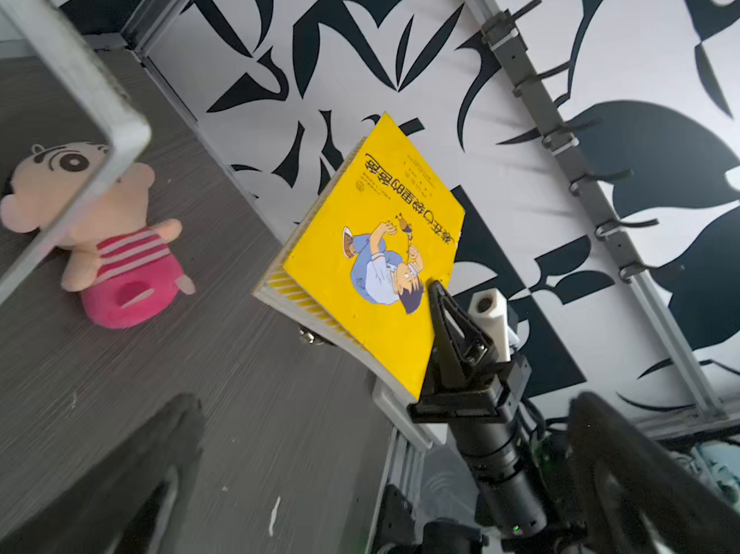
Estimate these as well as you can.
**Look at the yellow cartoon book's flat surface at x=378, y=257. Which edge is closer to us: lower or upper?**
lower

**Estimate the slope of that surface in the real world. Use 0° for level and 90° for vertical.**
14°

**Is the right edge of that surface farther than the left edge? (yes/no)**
yes

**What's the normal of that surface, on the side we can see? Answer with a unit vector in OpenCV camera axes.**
(0.65, -0.27, -0.71)

